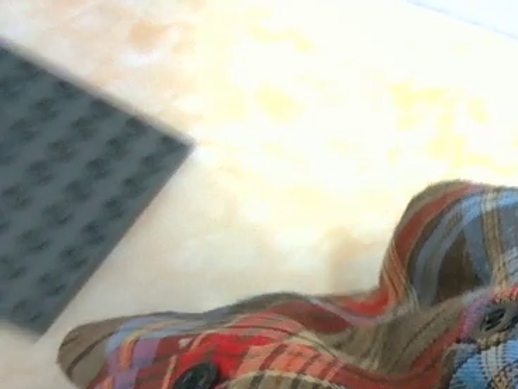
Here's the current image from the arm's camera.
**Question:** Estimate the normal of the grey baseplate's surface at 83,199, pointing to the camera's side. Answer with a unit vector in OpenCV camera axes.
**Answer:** x=0.12, y=-0.46, z=-0.88

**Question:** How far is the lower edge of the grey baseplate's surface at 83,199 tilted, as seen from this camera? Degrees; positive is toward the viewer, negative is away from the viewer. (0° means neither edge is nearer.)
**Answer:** 27

